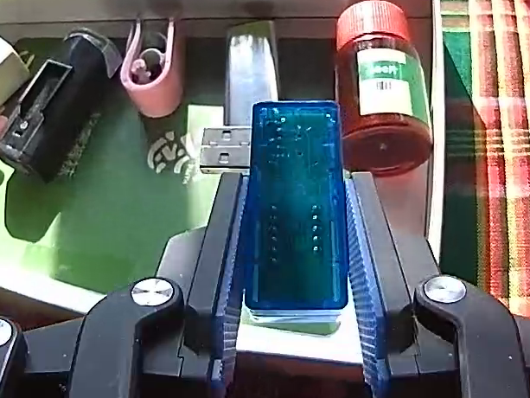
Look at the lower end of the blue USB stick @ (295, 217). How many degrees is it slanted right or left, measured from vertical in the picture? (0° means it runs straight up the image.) Left by 1°.
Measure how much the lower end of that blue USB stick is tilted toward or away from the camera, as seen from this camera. Toward by 15°.
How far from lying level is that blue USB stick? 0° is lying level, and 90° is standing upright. 10°.
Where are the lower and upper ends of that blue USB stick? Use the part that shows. (294, 333) and (297, 100)
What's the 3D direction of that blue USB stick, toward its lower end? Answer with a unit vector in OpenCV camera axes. [-0.04, 0.96, -0.28]
